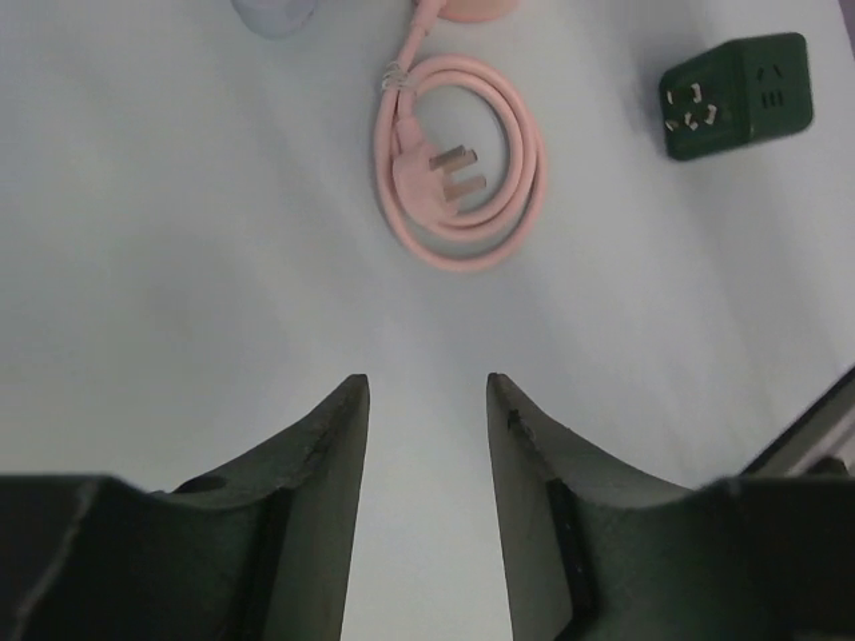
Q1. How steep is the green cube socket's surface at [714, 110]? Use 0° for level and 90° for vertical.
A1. 87 degrees

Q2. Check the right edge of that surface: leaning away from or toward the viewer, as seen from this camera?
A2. toward

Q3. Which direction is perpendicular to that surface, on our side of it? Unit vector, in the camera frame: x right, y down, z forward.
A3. x=-0.88, y=0.28, z=-0.38

